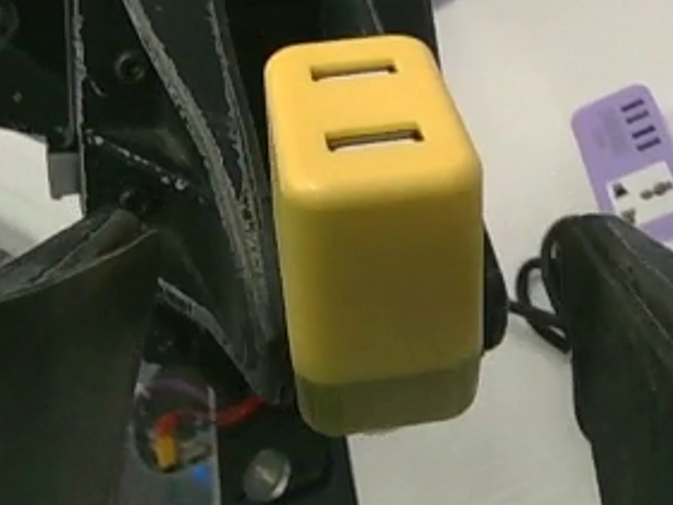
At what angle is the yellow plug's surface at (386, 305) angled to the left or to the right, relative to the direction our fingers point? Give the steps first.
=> Normal (right, down, forward): (0.07, 0.61, -0.79)
Fingers: (0.03, -0.85, 0.52)
Result: 6° right
